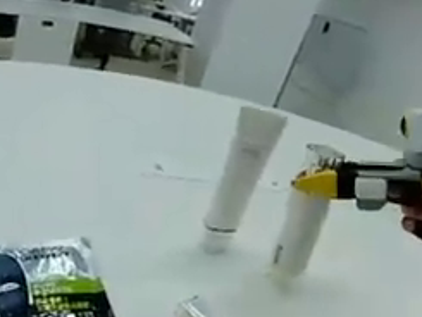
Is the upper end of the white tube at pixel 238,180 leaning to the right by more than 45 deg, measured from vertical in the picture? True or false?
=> false
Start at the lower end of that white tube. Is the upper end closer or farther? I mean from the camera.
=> closer
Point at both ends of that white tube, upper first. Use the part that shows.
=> 267,109 and 209,252
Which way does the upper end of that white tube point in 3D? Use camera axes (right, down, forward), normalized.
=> [0.32, -0.90, -0.31]
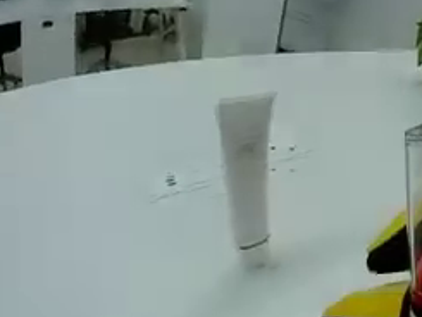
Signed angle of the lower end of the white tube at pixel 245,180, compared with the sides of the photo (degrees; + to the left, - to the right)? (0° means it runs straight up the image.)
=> -2
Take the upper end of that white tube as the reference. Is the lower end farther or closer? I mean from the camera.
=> farther
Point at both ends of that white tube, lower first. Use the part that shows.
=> 253,266 and 246,93
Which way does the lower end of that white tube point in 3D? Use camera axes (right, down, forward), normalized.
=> [0.04, 0.91, 0.42]
